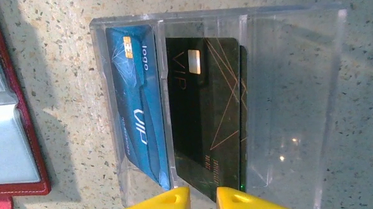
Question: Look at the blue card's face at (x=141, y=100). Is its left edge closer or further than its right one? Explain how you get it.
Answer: Normal (right, down, forward): x=-0.77, y=0.24, z=-0.59
Result: Further.

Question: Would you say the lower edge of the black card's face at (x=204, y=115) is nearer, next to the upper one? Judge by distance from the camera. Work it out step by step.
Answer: Normal (right, down, forward): x=-0.76, y=0.24, z=-0.60
Result: No.

